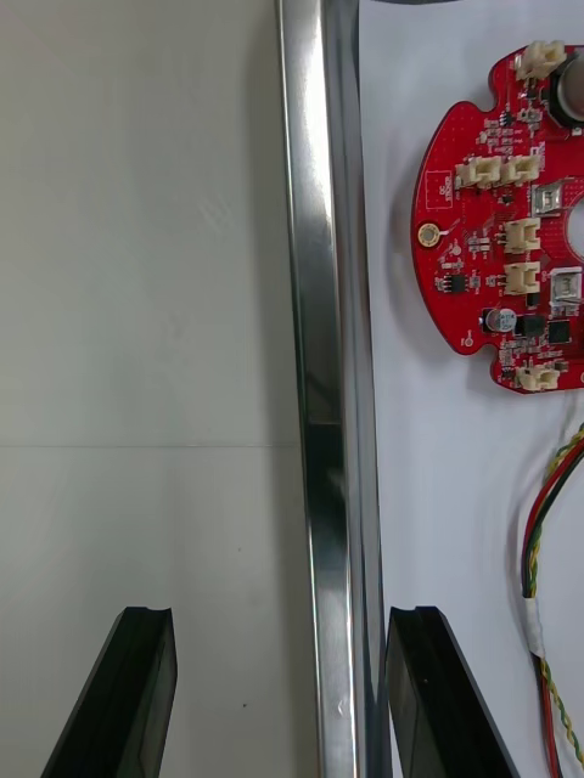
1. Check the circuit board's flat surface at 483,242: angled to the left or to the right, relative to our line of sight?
right
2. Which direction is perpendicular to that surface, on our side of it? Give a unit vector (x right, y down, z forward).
(0.16, 0.17, -0.97)
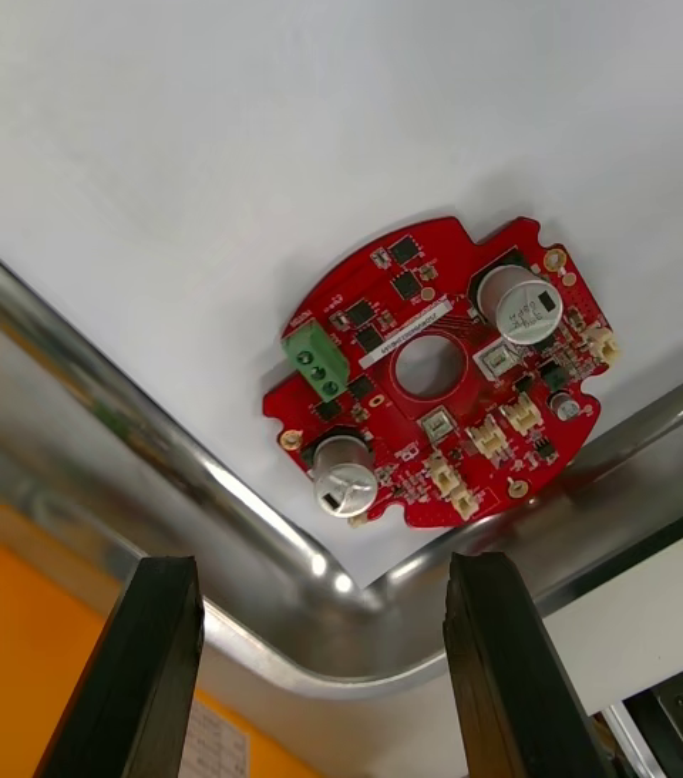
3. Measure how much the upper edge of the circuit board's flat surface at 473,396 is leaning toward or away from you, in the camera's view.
toward by 28°
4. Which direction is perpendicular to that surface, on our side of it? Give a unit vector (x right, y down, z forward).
(0.09, 0.44, -0.90)
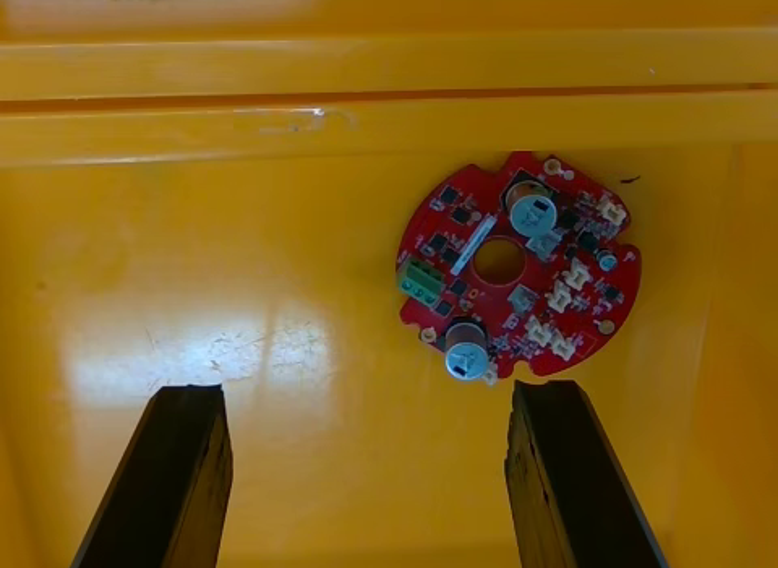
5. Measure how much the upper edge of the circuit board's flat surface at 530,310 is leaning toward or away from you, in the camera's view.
toward by 32°
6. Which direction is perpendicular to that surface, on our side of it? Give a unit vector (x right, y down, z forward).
(-0.04, 0.50, -0.86)
